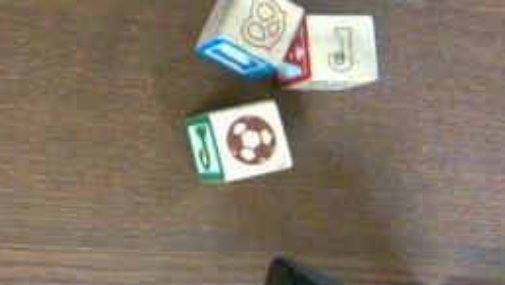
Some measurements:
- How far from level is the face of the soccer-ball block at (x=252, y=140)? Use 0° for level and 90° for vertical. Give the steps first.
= Normal (right, down, forward): x=0.44, y=-0.05, z=-0.90
Up: x=0.44, y=-0.07, z=-0.90
Result: 1°
